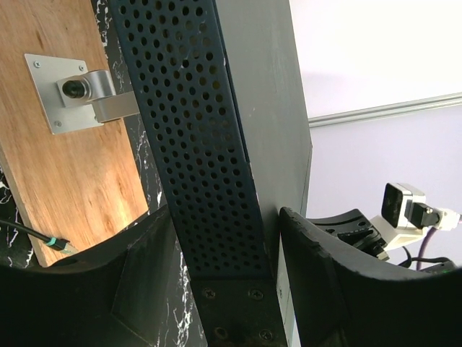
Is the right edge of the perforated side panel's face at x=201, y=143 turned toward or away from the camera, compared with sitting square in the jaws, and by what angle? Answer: toward by 16°
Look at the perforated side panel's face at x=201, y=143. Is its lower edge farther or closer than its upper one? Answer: farther
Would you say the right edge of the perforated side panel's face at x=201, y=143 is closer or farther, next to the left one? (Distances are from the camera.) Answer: closer
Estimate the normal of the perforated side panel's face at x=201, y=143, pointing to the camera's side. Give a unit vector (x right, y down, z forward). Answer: [-0.28, 0.32, -0.91]
